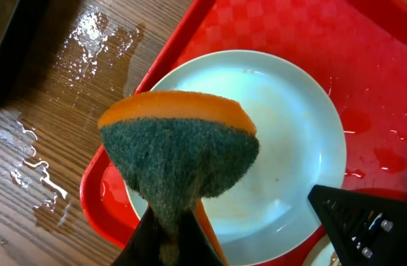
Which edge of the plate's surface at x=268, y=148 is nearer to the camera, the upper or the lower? Upper.
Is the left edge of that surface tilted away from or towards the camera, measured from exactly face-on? Towards.
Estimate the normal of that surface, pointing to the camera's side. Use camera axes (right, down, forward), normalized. [0.10, 0.15, -0.98]
